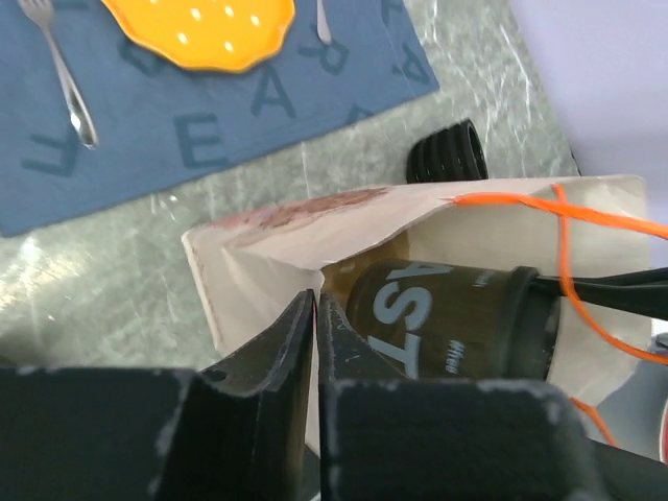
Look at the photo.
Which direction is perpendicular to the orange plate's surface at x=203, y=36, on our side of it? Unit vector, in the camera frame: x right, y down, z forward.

(0.42, -0.14, -0.90)

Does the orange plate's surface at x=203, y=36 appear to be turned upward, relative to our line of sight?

Yes

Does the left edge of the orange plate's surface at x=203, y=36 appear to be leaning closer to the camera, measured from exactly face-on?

Yes

